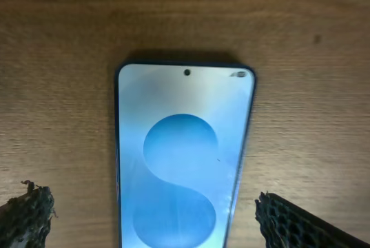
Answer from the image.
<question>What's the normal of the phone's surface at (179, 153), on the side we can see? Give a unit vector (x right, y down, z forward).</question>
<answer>(0.13, 0.32, -0.94)</answer>
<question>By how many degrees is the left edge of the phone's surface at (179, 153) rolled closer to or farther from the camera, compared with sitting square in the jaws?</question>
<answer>closer by 1°</answer>
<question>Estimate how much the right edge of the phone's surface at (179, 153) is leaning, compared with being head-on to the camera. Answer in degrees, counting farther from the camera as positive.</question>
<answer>7</answer>
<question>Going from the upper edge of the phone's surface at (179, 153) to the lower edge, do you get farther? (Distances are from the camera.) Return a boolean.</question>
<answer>true</answer>
